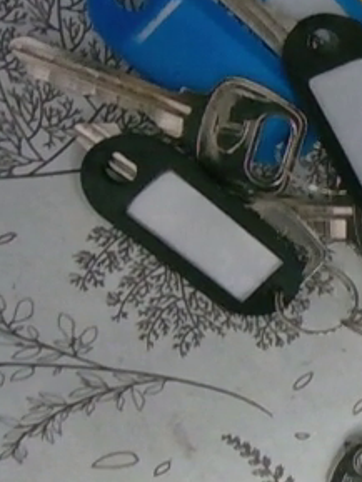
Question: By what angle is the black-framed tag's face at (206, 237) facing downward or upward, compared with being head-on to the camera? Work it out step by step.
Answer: Normal (right, down, forward): x=-0.30, y=0.25, z=-0.92
Result: Downward by 15°.

